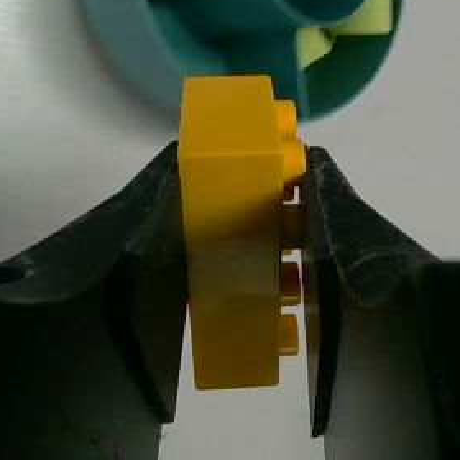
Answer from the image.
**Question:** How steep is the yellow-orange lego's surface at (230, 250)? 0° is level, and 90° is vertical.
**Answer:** 36°

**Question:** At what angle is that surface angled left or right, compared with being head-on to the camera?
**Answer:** right by 2°

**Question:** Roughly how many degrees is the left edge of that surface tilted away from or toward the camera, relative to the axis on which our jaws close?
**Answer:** toward the camera by 5°

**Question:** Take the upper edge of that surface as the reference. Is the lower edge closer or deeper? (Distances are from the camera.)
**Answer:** deeper

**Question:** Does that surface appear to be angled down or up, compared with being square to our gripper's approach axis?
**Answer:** up

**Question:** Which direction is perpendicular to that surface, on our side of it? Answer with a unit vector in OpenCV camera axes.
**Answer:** [0.03, 0.57, -0.82]

